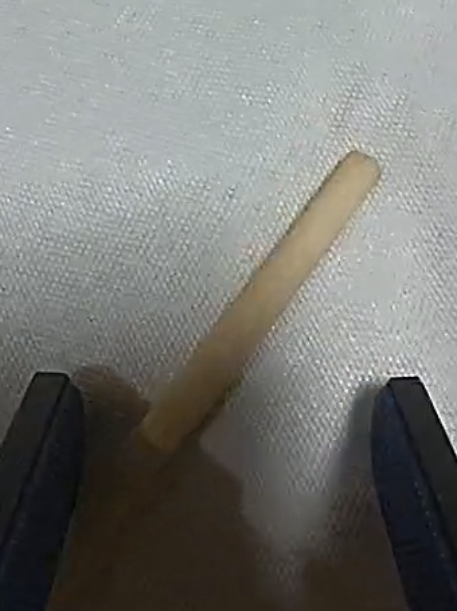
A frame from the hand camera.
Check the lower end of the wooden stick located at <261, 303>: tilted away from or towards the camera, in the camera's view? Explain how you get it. Ends: lower <151, 448>; upper <368, 156>
Axis, upper to lower (right, down, forward): (-0.59, 0.78, -0.22)
Result: Towards the camera.
